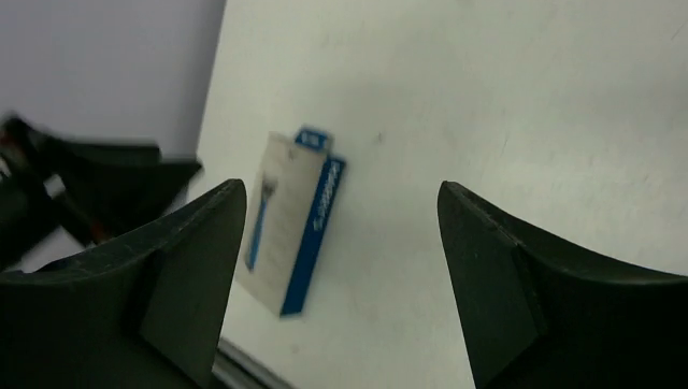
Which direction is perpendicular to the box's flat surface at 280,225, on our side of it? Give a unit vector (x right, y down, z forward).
(-0.68, -0.08, -0.73)

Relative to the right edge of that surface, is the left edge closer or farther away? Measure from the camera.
Farther away.

